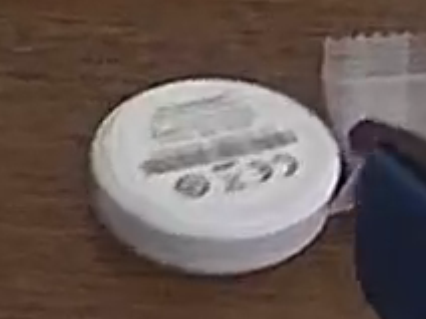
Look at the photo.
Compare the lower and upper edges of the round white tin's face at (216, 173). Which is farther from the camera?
The upper edge.
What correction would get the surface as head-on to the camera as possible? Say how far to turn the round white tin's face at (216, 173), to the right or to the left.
Turn it to the left by 7°.
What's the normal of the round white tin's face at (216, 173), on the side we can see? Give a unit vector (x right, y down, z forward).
[0.08, -0.75, -0.66]
